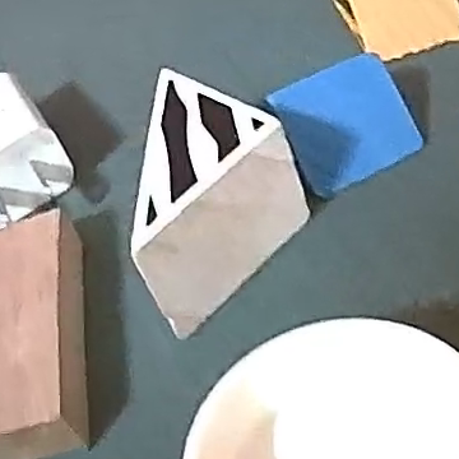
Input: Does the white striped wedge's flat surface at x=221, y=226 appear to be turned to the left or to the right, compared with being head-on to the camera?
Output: right
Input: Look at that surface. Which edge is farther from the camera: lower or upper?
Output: lower
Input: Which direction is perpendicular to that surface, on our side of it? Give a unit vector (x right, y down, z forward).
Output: x=0.66, y=0.39, z=-0.64
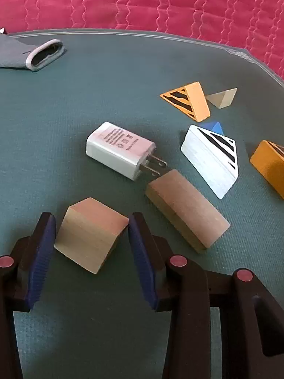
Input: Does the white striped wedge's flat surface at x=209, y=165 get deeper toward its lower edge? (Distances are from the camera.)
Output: yes
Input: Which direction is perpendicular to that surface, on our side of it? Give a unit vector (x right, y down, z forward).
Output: x=-0.85, y=0.31, z=-0.44
